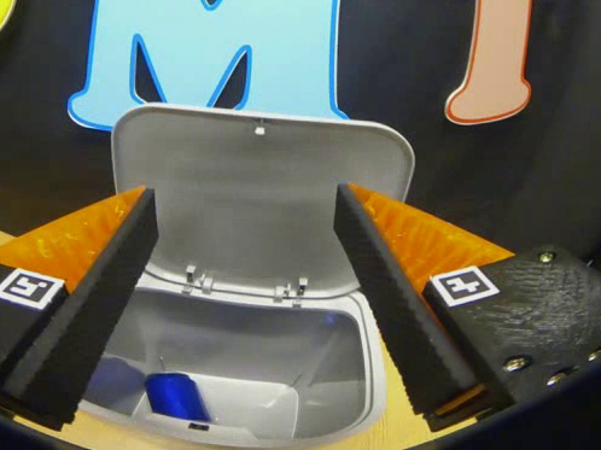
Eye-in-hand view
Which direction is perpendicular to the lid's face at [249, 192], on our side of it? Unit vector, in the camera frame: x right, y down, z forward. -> x=-0.02, y=0.71, z=-0.70
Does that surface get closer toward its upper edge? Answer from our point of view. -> yes
